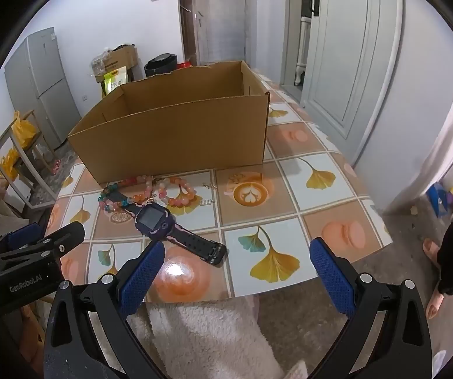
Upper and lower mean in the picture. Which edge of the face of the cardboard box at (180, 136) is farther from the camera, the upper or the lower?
Lower
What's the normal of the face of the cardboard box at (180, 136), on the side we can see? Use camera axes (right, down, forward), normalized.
[0.06, 0.79, -0.61]
